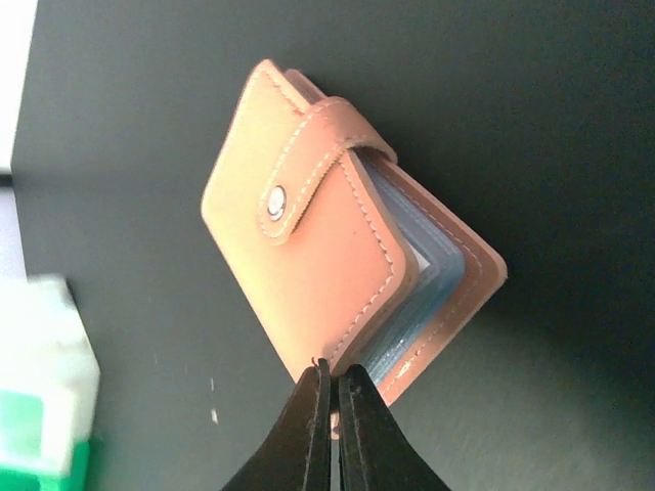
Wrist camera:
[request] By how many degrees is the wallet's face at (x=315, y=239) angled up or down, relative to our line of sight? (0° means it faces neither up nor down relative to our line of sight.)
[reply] up by 3 degrees
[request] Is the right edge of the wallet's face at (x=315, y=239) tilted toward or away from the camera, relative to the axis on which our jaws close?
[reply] toward the camera
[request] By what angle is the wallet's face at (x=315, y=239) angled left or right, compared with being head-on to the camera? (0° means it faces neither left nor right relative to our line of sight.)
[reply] left by 52 degrees
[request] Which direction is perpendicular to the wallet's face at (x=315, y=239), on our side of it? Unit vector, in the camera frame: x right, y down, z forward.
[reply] x=-0.77, y=-0.02, z=-0.64
